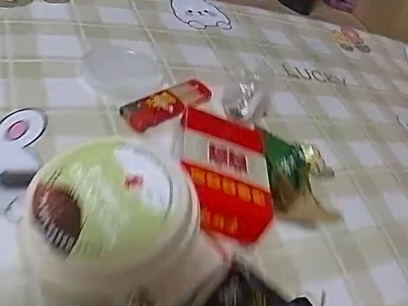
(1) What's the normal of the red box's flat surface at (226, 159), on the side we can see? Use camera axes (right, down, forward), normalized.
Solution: (0.40, -0.74, -0.55)
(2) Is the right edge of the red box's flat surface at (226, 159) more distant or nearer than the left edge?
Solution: More distant
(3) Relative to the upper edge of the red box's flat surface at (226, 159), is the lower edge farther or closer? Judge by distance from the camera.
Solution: Closer
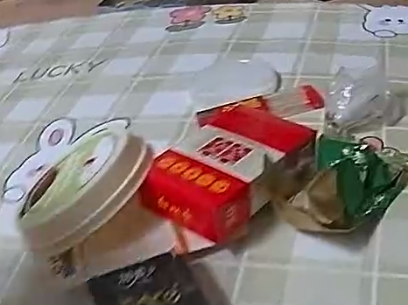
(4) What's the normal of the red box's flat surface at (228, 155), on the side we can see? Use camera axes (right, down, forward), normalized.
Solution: (-0.08, -0.84, -0.54)
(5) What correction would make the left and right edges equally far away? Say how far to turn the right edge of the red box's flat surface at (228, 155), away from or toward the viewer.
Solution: Turn it 5° away from the viewer
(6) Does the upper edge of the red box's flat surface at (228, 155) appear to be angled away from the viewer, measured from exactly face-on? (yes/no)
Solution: Yes
